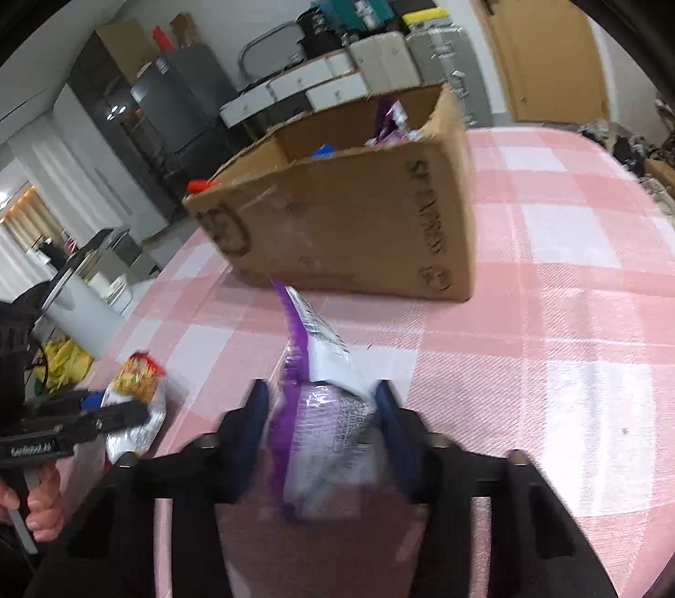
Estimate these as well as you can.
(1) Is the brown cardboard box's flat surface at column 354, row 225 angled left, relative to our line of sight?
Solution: yes
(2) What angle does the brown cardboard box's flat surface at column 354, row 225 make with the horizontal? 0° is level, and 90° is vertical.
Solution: 90°
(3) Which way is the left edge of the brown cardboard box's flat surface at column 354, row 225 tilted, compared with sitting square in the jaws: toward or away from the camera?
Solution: away from the camera
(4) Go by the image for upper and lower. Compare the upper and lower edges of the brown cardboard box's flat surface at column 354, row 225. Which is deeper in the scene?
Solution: the lower edge
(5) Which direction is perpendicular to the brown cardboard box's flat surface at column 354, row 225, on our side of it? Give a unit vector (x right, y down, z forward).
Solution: [-0.38, 0.75, -0.54]
